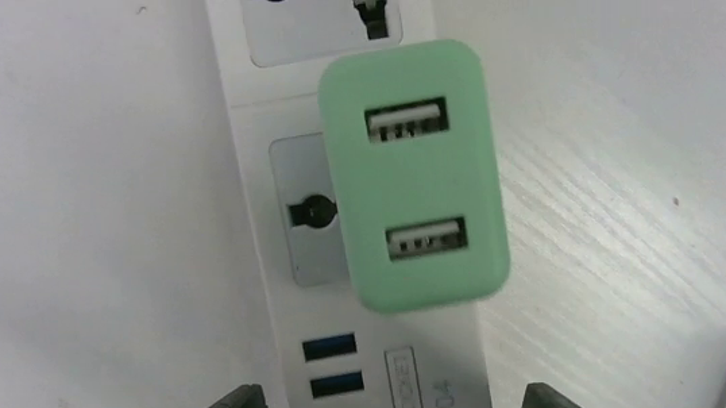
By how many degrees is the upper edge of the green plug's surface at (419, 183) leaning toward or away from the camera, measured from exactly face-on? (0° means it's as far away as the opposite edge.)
away by 4°

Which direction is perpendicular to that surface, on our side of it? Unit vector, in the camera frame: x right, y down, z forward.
x=-0.01, y=-0.03, z=-1.00

